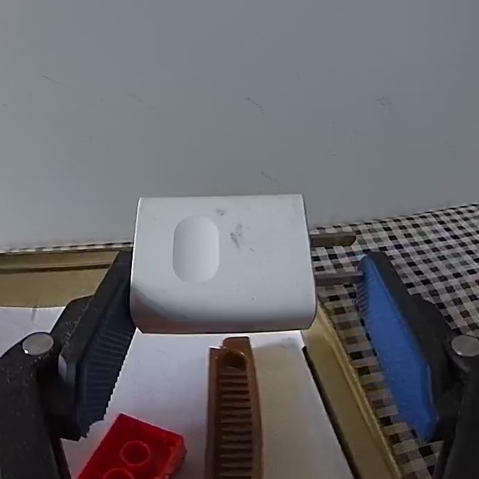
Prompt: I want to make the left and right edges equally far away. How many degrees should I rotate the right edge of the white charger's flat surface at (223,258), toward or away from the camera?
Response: turn it 3 degrees away from the camera

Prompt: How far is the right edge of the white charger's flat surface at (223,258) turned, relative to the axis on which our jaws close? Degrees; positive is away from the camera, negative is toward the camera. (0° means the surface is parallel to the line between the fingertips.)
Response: 0

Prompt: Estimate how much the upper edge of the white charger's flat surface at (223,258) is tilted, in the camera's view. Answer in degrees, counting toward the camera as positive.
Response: -24

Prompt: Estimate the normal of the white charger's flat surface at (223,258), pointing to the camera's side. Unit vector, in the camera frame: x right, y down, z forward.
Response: [-0.02, -0.44, -0.90]

